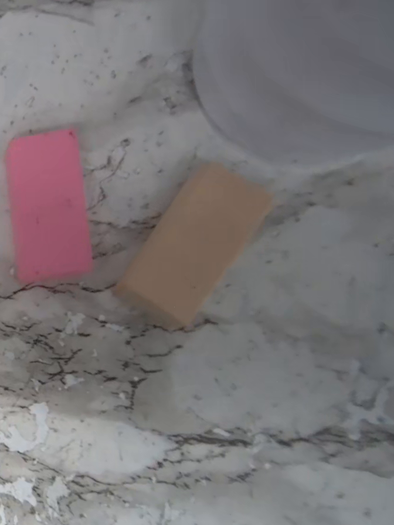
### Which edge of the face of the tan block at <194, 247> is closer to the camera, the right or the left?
left

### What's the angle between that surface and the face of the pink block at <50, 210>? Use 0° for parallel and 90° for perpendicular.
1°

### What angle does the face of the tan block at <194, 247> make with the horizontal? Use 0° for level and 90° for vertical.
1°

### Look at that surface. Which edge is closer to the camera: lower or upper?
lower

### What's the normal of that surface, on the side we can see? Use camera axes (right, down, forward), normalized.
[0.49, -0.20, -0.85]

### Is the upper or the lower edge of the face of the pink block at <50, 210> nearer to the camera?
lower

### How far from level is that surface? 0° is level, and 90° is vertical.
1°

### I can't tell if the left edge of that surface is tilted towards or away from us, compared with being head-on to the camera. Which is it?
towards

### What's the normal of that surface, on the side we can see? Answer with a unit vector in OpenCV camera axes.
[0.50, -0.19, -0.84]

